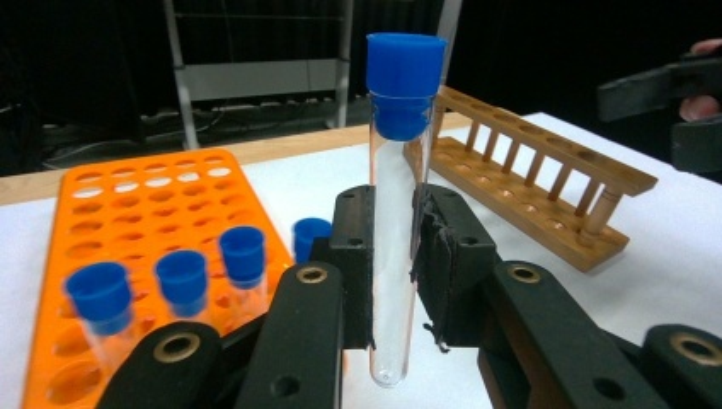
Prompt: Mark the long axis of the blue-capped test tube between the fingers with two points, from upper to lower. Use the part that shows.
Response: (403, 33) and (389, 385)

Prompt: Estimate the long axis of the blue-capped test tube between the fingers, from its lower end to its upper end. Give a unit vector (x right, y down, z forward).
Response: (-0.01, -0.88, -0.47)

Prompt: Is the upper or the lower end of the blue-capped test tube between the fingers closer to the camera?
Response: the upper end

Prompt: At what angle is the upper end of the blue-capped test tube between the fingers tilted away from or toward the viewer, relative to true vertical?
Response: away from the viewer by 5 degrees

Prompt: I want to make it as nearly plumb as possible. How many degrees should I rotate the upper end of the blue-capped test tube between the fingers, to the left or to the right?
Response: turn it to the right by 7 degrees

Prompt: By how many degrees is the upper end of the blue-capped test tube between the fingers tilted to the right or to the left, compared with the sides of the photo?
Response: to the right by 2 degrees

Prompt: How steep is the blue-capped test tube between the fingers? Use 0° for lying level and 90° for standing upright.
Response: 82 degrees

